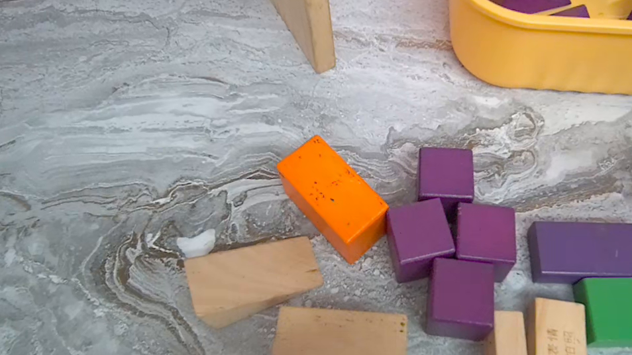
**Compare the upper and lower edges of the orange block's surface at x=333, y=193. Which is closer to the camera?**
lower

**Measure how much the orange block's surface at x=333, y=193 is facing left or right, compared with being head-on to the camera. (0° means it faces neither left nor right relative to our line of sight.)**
5° left

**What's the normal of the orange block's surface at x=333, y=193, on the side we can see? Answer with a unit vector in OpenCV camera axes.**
x=-0.11, y=-0.50, z=-0.86

